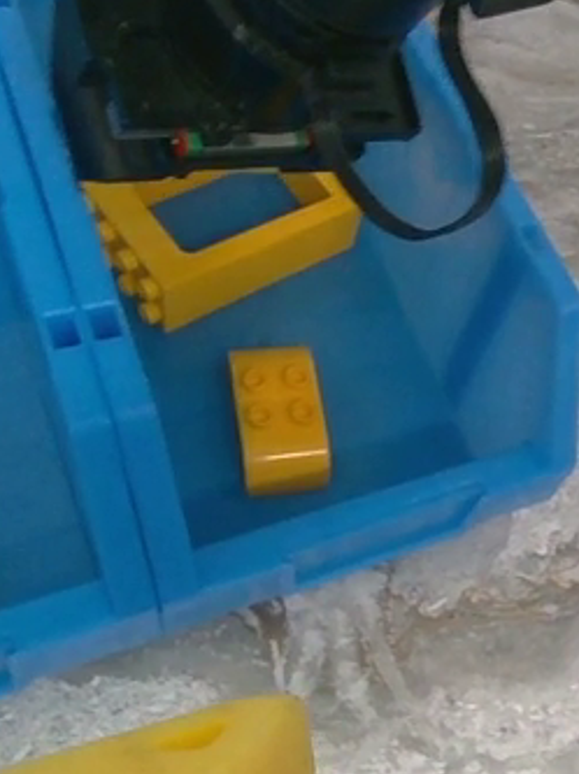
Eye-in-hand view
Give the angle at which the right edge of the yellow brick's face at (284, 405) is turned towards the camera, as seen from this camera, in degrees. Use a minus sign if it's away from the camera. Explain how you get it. Normal (right, down, forward): x=0.05, y=-0.54, z=-0.84
Result: -3
